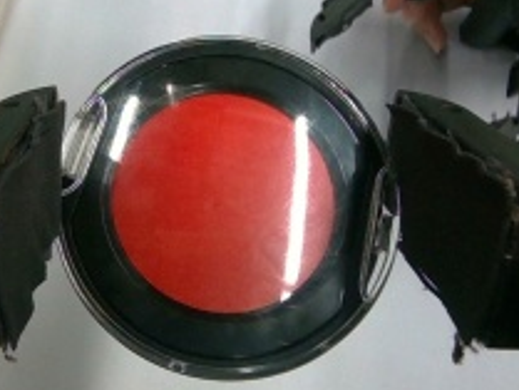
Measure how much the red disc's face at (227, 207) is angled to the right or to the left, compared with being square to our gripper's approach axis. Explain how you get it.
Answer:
Normal (right, down, forward): (0.18, -0.20, -0.96)
Fingers: (-0.14, -0.44, 0.88)
Result: to the right by 2°
